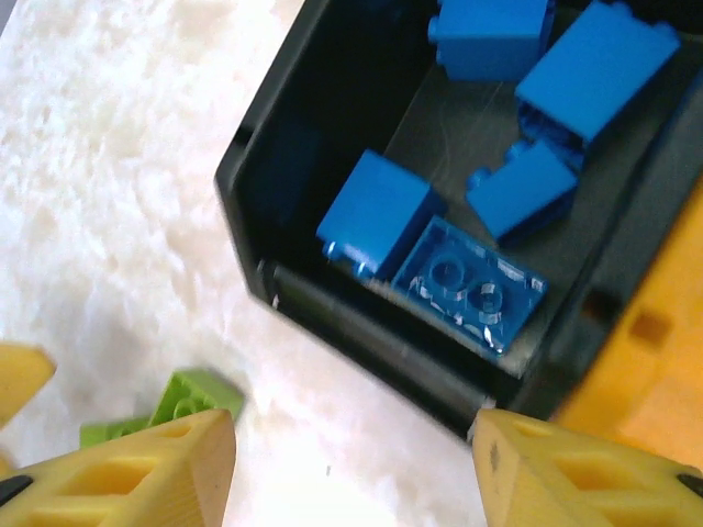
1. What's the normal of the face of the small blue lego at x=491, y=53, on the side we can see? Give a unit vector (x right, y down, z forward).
[-0.26, 0.96, -0.08]
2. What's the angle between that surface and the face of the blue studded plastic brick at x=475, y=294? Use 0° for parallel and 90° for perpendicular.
83 degrees.
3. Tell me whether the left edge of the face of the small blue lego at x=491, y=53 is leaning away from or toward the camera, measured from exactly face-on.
Away.
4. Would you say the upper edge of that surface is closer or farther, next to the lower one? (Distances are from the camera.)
Closer.
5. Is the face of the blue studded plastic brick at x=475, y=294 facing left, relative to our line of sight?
Yes.
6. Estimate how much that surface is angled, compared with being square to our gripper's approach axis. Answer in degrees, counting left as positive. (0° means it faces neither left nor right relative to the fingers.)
30
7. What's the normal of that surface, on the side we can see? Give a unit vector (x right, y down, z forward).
[-0.44, -0.07, -0.89]
